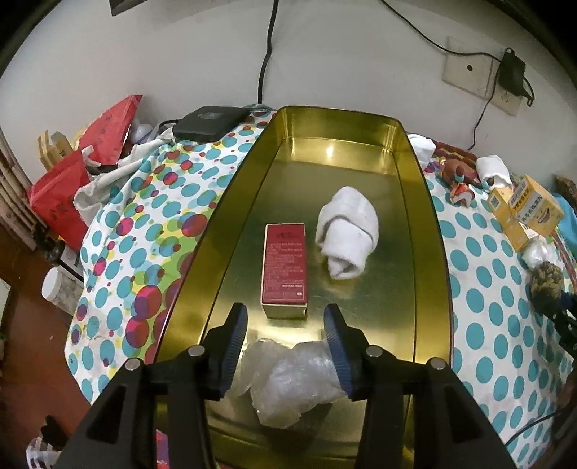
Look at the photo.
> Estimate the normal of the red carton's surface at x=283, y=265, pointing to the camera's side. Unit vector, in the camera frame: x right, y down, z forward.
[-0.04, -0.59, -0.81]
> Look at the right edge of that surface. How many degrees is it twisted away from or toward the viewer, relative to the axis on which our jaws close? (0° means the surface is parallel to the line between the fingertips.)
4 deg toward.
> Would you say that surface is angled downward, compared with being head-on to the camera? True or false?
False.
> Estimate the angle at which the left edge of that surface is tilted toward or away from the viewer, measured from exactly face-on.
4 deg away.
